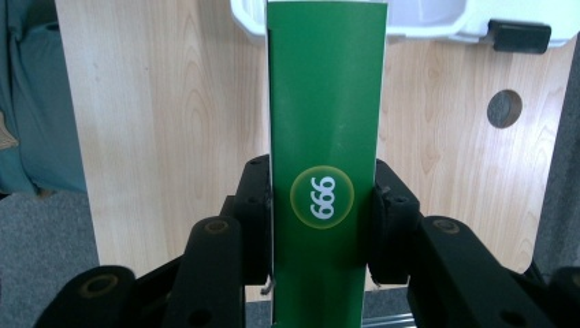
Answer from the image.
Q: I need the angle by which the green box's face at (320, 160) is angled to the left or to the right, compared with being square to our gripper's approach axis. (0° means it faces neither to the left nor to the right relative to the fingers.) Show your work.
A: Normal (right, down, forward): (0.00, 0.23, -0.97)
Fingers: (-0.01, -0.31, 0.95)
Result: 0°
